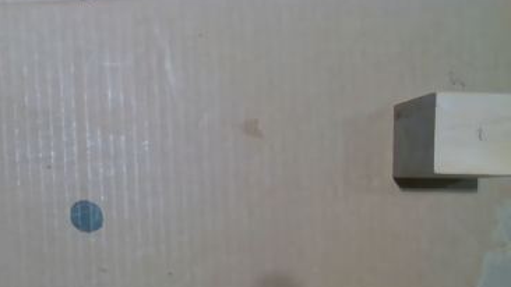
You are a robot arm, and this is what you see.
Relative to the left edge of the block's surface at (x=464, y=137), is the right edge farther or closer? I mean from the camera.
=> Farther.
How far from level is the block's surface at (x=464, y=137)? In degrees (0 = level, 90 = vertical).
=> 1 degree.
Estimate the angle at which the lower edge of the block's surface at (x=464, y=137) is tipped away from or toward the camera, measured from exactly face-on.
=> Toward by 8 degrees.
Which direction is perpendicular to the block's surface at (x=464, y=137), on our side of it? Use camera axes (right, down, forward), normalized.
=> [0.29, -0.12, -0.95]
